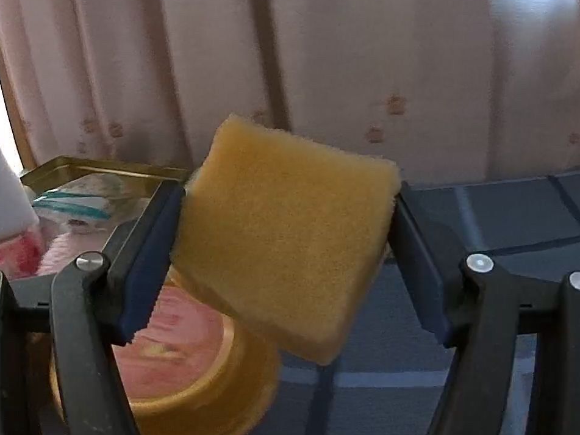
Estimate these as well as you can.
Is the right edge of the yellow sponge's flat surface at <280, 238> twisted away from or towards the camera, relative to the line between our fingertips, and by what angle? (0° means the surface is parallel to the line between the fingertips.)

11° towards

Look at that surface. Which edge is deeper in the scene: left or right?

left

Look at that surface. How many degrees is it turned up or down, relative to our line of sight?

19° up

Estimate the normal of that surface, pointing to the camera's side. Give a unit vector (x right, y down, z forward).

[-0.18, -0.37, -0.91]

